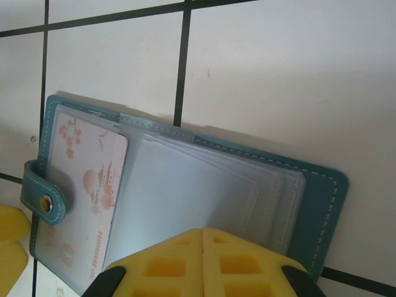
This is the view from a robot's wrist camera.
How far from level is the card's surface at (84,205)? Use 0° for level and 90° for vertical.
2 degrees
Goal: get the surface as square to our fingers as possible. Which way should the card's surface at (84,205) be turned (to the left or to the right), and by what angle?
turn it right by 29 degrees
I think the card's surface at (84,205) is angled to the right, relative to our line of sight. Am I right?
no
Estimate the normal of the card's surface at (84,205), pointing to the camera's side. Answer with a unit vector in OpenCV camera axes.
x=-0.46, y=0.01, z=-0.89
